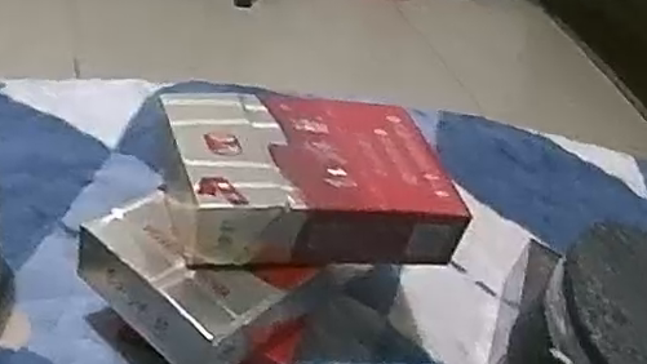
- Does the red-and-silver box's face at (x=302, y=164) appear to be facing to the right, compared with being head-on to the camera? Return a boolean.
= true
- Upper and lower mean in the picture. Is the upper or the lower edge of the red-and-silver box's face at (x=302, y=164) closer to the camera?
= the lower edge
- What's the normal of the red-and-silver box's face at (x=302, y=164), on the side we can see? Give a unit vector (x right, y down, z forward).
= [0.28, -0.76, -0.58]
